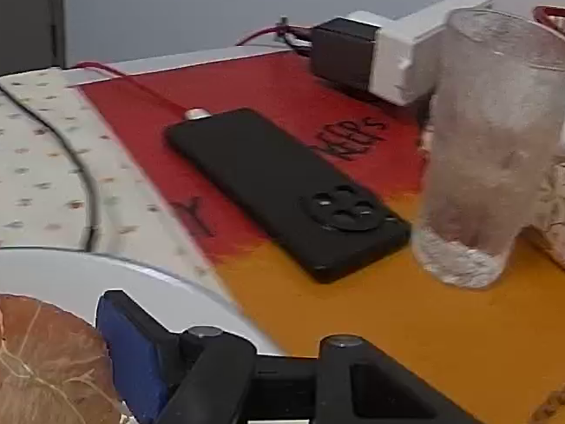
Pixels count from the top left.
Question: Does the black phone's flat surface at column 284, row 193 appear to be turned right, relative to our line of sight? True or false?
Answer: true

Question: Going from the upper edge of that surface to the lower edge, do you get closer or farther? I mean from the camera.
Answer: closer

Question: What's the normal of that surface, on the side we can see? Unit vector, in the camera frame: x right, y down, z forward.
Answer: x=0.14, y=-0.81, z=-0.57

